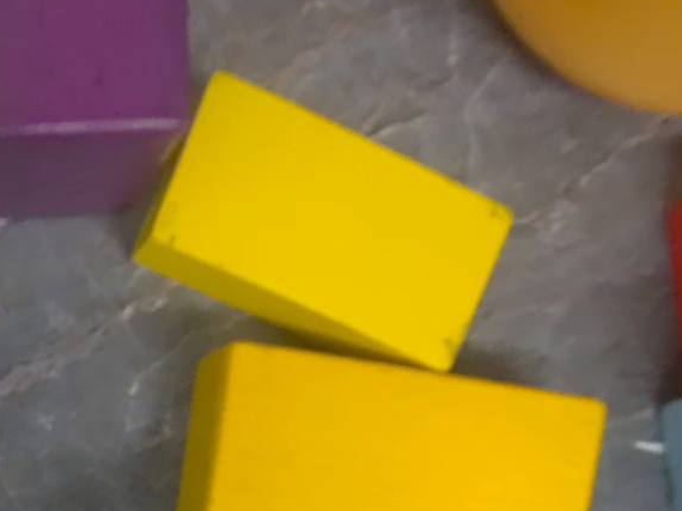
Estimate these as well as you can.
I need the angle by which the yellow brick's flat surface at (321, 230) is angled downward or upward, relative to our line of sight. 16 degrees upward.
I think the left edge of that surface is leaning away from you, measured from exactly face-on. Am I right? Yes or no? No.
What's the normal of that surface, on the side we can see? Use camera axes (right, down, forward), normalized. (0.46, -0.22, -0.86)
